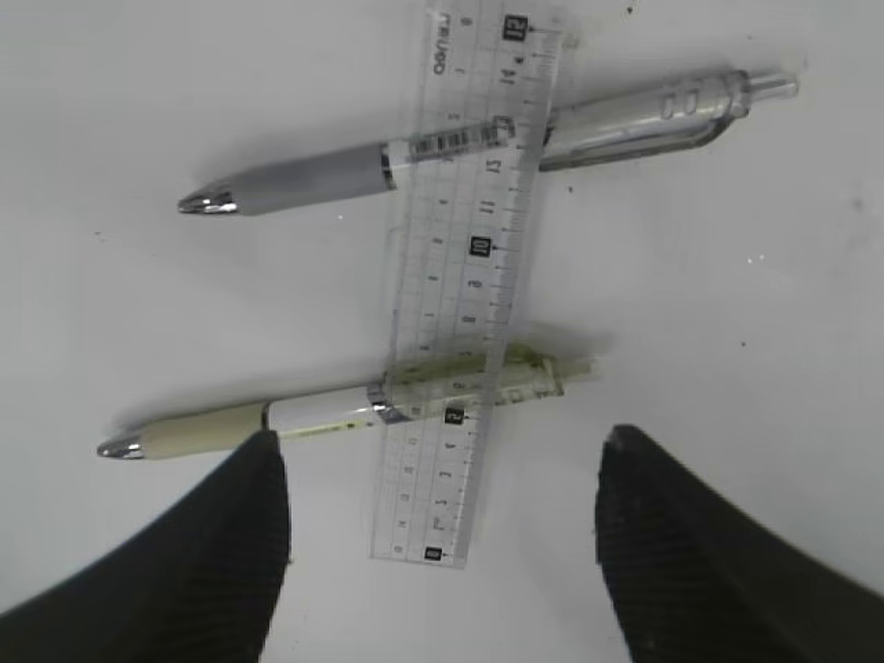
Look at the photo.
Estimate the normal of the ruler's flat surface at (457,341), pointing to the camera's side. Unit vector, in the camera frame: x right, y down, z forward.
x=-0.11, y=0.40, z=-0.91
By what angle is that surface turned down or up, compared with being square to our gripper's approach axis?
up by 3 degrees
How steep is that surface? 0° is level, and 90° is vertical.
3 degrees
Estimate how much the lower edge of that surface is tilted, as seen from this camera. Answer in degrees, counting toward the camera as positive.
-25
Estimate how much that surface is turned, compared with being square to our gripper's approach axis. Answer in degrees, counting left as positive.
8
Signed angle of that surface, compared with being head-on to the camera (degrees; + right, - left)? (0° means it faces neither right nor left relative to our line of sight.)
-5
